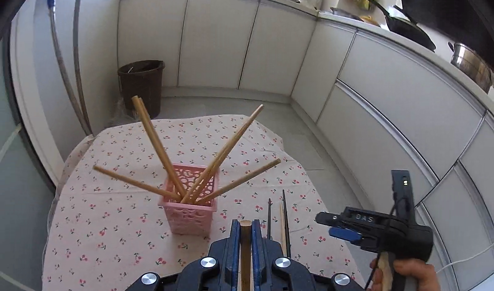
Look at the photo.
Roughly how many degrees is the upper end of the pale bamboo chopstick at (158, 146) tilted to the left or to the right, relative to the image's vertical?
27 degrees to the left.

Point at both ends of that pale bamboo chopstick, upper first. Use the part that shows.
(134, 96) and (185, 195)

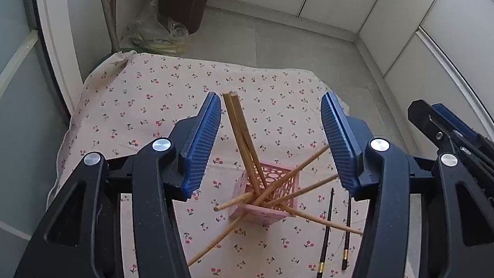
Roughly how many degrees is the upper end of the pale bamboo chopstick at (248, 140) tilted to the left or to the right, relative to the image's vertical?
20 degrees to the left.

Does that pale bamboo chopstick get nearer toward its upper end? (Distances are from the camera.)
Yes.

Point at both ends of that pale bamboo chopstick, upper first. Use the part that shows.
(231, 91) and (267, 187)

